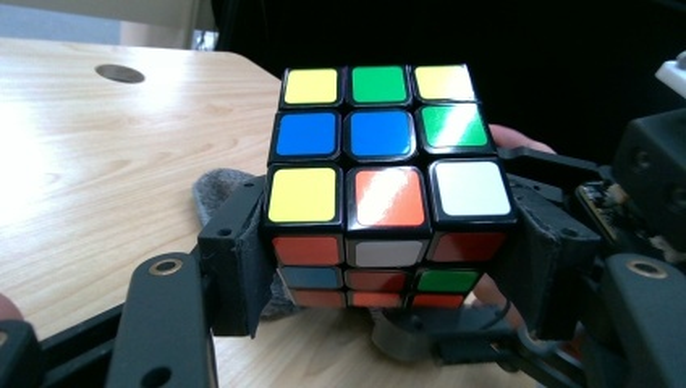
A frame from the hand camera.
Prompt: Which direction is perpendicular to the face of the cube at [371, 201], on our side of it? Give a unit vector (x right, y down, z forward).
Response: [-0.07, -0.47, -0.88]

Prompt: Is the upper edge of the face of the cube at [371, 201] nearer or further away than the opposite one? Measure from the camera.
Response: further away

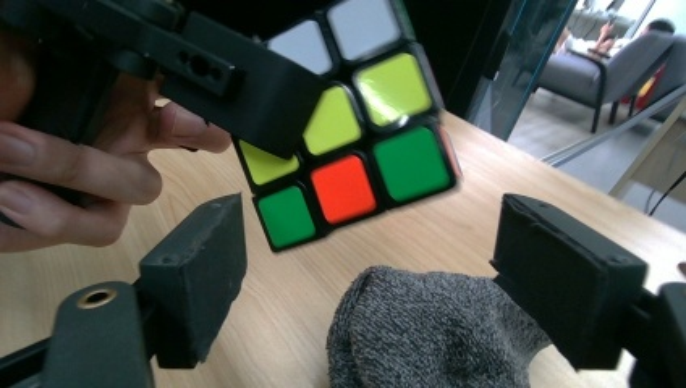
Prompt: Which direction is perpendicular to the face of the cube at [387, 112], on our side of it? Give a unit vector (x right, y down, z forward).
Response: [-0.29, 0.16, -0.94]

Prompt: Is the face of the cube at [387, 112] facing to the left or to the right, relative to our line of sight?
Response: left

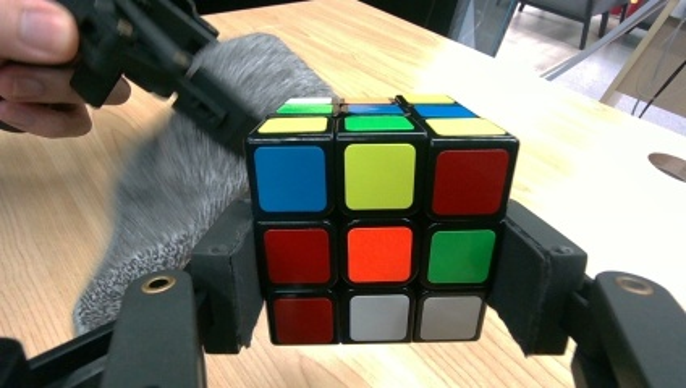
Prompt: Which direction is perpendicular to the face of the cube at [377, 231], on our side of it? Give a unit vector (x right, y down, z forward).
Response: [0.01, 0.37, -0.93]

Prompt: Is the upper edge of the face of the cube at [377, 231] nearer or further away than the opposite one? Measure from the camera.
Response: nearer

